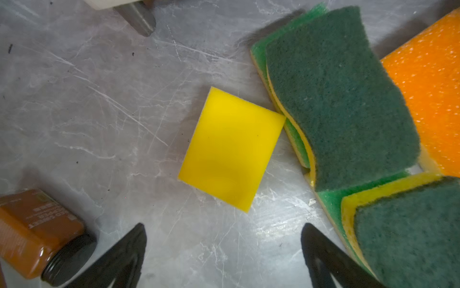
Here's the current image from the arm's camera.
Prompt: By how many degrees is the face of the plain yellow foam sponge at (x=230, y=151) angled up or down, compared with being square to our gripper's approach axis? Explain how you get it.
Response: Normal (right, down, forward): x=-0.11, y=0.02, z=-0.99
Fingers: x=-0.04, y=-0.46, z=0.89
Result: 26 degrees up.

